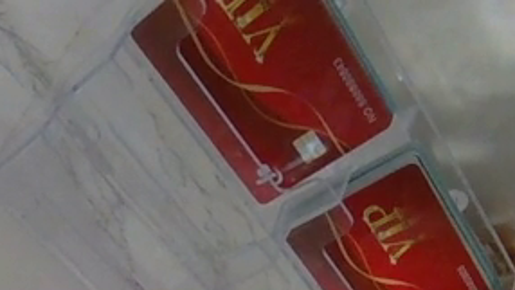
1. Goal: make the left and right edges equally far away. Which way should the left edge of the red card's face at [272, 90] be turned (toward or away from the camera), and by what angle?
Turn it 4° away from the camera
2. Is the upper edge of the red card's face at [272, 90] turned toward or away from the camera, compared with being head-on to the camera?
Toward the camera
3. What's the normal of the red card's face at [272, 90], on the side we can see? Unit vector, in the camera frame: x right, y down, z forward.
x=0.05, y=0.43, z=-0.90
